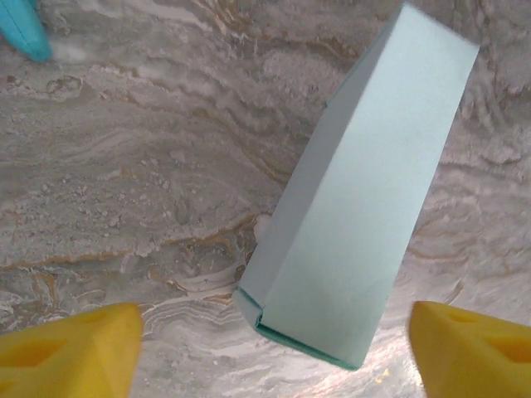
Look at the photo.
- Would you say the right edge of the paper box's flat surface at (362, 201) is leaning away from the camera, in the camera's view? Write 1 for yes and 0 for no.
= 1
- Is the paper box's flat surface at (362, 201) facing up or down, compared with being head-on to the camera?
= up
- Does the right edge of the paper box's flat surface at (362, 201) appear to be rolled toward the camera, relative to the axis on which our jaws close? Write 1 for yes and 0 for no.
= 0
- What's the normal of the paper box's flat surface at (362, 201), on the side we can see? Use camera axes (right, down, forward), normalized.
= (0.15, -0.16, -0.98)
